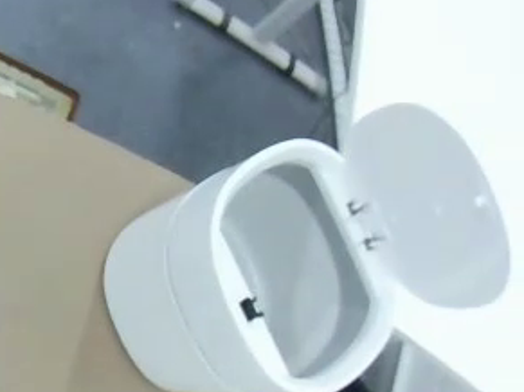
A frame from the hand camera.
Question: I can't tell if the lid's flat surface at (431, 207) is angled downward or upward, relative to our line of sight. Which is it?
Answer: Down

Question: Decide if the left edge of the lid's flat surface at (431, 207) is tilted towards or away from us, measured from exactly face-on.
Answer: Away

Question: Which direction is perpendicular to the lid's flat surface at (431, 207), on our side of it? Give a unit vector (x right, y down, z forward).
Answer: [-0.79, 0.37, -0.48]

